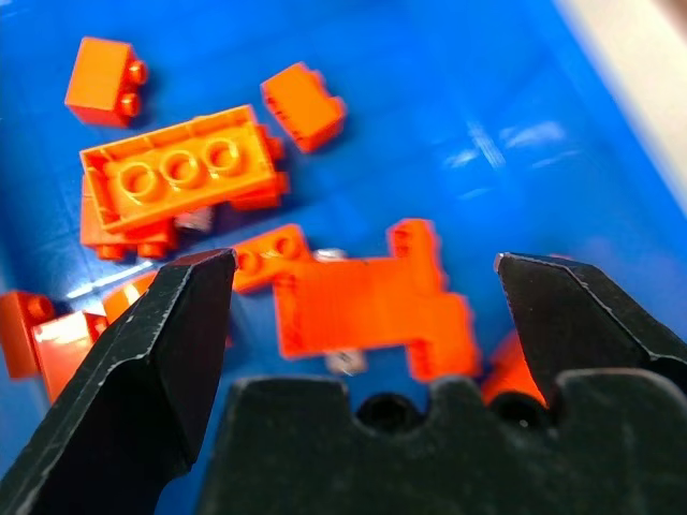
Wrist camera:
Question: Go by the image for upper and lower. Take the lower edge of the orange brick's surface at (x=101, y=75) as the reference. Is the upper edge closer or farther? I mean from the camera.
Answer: farther

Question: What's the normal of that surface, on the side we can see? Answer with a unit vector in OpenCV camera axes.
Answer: x=0.09, y=-0.24, z=-0.97

